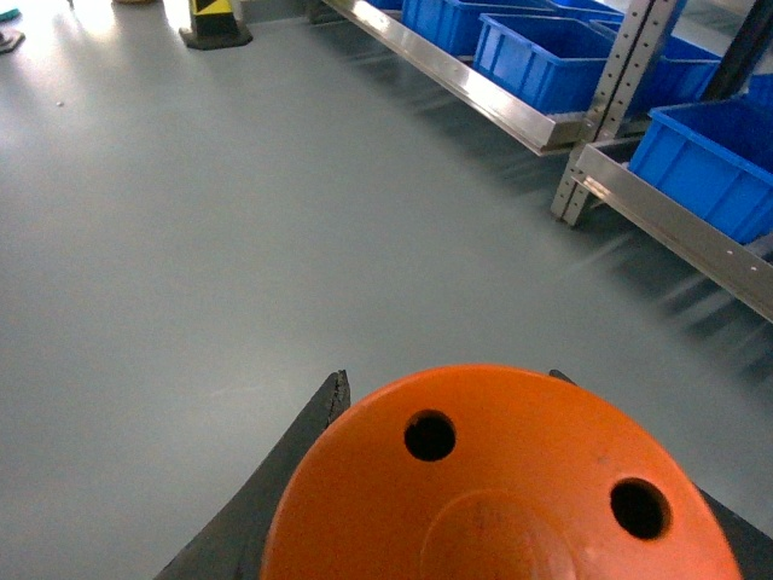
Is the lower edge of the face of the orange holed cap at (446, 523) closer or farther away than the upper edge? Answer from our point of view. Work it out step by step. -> Normal (right, down, forward): [-0.05, -0.66, -0.75]
Result: closer
